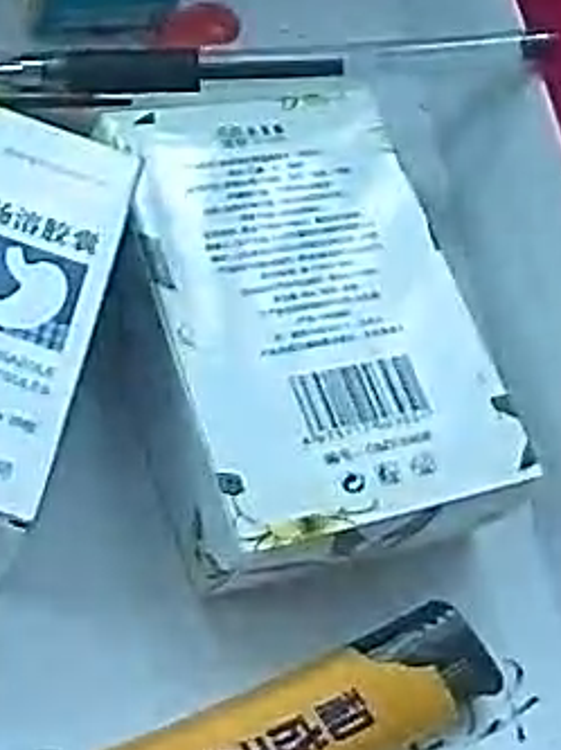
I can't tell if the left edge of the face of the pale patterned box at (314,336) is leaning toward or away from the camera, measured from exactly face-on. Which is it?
toward
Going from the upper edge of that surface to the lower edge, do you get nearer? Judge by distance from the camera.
yes
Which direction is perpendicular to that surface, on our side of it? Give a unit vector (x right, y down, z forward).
[0.29, -0.41, -0.86]
